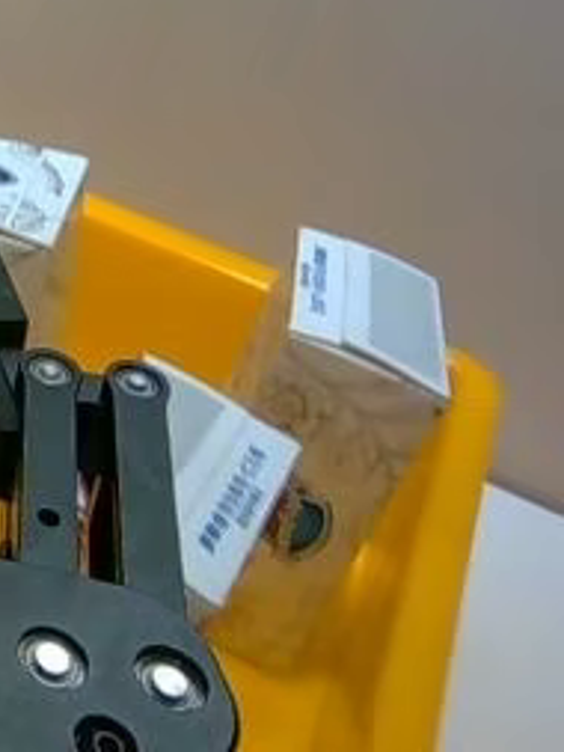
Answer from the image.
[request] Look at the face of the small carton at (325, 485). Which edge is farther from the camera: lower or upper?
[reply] Lower
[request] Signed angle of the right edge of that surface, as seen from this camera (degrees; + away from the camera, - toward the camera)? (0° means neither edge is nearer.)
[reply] -8
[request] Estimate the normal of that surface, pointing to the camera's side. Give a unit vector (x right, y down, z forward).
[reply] (-0.12, 0.48, -0.87)
